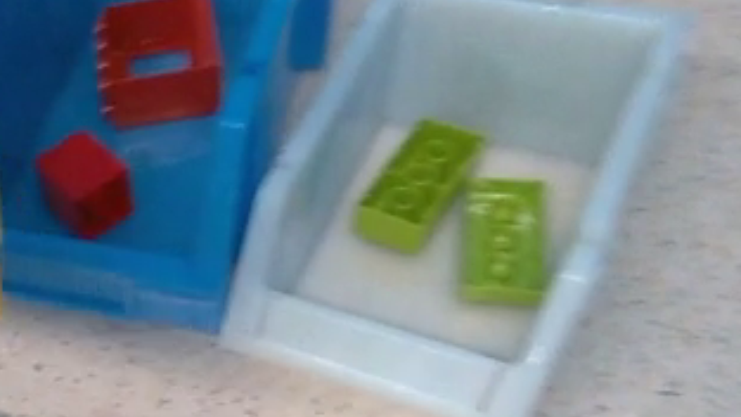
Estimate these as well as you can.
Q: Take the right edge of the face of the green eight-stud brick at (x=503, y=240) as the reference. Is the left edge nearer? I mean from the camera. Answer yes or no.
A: yes
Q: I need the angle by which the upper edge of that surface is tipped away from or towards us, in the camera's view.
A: away by 38°
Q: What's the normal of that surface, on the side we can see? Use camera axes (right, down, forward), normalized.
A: [0.09, -0.64, -0.77]
